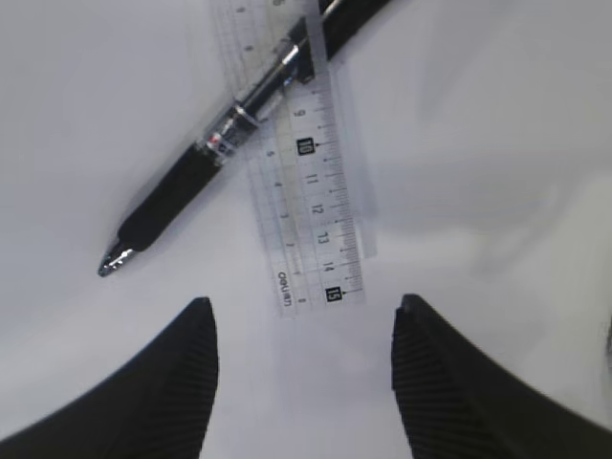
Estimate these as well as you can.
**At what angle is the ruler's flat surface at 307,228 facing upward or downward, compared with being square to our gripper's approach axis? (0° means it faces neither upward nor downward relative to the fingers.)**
14 degrees up.

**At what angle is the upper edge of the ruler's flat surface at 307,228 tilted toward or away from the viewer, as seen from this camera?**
12 degrees toward.

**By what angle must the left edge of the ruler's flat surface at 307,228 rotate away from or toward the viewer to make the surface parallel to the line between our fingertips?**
Turn it 1 degree toward the viewer.

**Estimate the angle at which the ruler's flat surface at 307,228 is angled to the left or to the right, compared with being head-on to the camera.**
0 degrees.

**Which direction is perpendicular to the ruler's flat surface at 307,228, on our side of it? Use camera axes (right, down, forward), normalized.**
(0.00, 0.21, -0.98)

